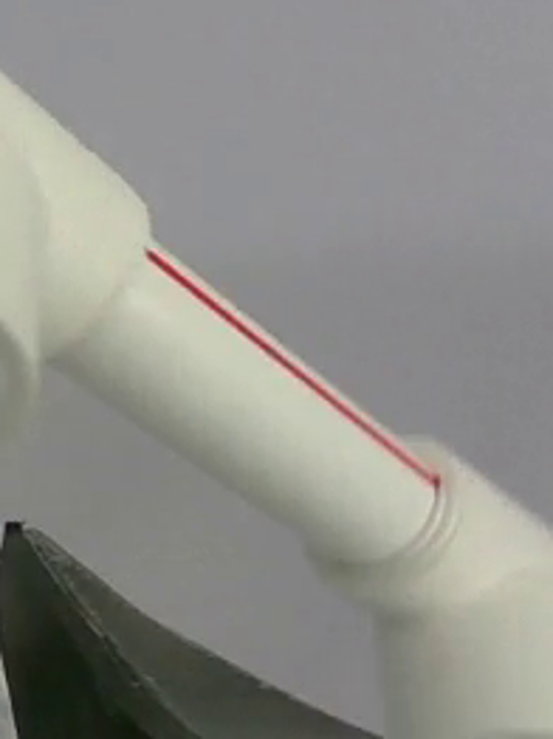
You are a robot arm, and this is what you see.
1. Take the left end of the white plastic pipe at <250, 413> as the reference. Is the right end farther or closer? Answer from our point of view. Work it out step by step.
Ends: right <407, 545>; left <105, 292>
Axis, left to right (right, down, forward): [0.54, 0.51, 0.66]
Result: Farther.
